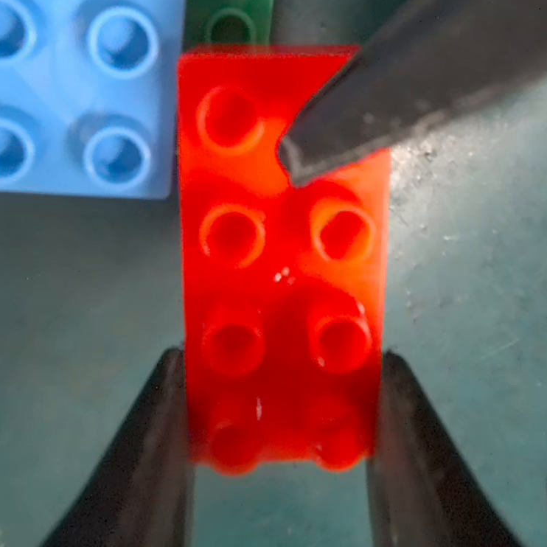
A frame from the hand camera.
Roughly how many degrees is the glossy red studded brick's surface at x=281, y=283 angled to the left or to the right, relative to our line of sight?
Right by 4°
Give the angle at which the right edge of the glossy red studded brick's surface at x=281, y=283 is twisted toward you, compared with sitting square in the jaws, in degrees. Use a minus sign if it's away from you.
-4
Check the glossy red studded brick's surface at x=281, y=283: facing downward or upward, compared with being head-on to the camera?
Down
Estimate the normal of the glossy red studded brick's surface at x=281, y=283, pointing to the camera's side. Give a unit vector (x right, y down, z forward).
[0.04, 0.43, -0.90]
